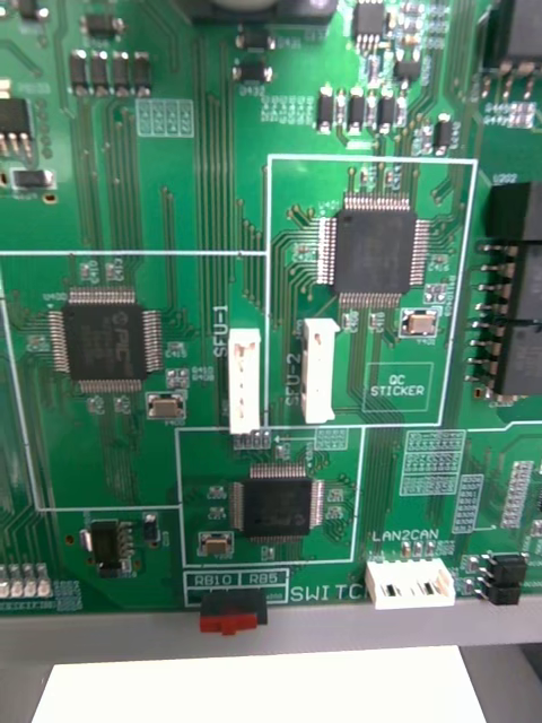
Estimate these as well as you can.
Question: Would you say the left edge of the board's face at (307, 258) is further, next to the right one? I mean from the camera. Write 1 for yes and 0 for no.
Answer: 0

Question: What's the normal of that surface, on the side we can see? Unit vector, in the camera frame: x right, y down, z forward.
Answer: [0.07, 0.30, -0.95]

